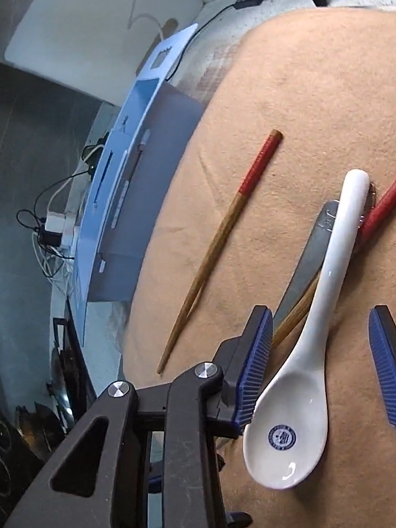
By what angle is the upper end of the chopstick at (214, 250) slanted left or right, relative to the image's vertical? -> Right by 27 deg.
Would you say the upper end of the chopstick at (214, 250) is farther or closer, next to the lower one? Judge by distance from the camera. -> Closer.
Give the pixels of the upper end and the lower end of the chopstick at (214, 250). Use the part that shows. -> (280, 131) and (159, 374)
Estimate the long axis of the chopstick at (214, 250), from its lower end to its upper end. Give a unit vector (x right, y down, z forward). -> (0.40, -0.81, -0.42)
